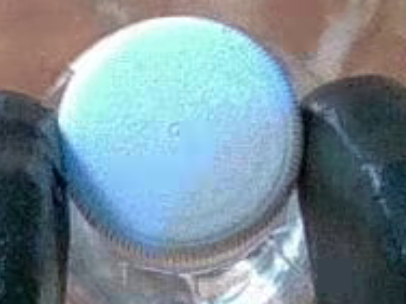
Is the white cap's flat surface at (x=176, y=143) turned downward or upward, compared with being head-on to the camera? up
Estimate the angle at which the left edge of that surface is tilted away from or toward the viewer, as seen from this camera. toward by 2 deg
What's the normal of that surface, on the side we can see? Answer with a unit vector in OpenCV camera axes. x=0.06, y=-0.15, z=-0.99
